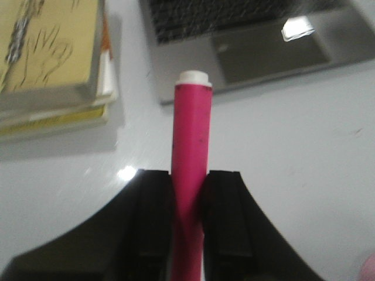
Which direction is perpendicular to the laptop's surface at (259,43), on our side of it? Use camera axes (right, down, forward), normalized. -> [-0.02, -0.48, -0.88]
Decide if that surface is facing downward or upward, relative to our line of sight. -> upward
